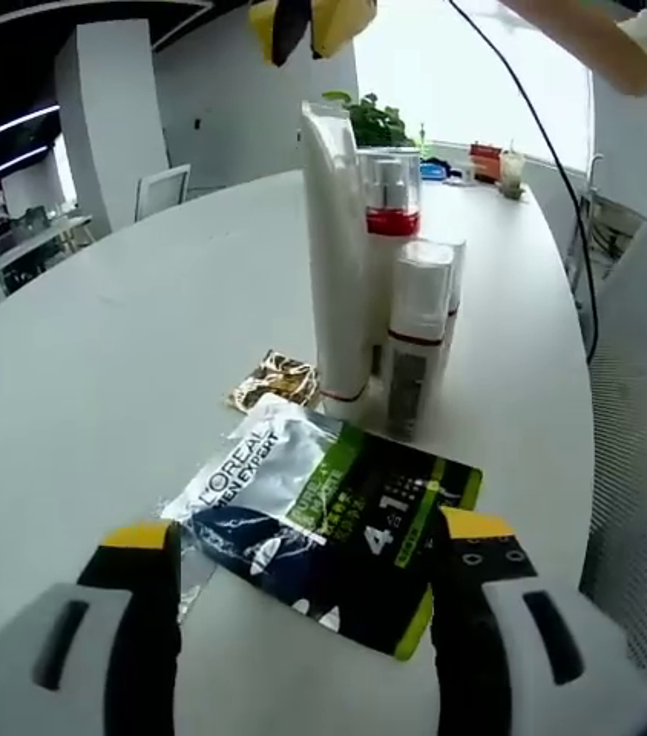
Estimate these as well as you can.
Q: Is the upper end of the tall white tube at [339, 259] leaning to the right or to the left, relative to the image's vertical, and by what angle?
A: to the left by 3 degrees
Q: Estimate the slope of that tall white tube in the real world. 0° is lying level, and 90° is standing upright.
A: 84 degrees
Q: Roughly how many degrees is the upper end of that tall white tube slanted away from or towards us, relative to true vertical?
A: away from us by 6 degrees
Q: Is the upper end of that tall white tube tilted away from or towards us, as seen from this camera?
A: towards us
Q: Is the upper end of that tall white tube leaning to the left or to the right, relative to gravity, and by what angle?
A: to the right by 1 degree
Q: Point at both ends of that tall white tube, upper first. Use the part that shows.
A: [328, 101] and [343, 419]
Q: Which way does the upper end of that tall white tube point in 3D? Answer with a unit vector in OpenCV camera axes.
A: [-0.05, -0.82, -0.57]
